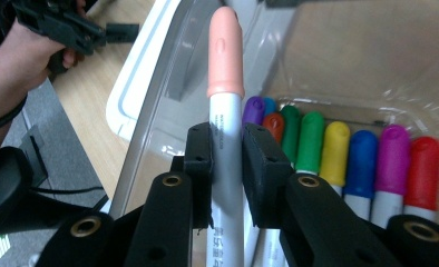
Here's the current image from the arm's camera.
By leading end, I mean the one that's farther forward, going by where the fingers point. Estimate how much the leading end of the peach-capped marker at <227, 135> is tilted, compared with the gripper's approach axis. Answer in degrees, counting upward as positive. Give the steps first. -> Ends: upper <224, 7>; lower <229, 266>
Axis, lower to upper (right, down, forward): x=-0.01, y=-0.98, z=0.21
Fingers: x=-0.07, y=-0.31, z=0.95
Result: 60
